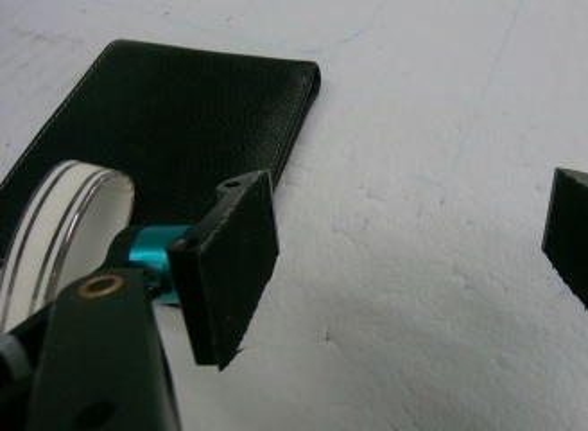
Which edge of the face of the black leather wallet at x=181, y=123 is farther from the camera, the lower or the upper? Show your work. Normal (right, down, forward): (-0.21, -0.43, -0.88)
Result: the upper edge
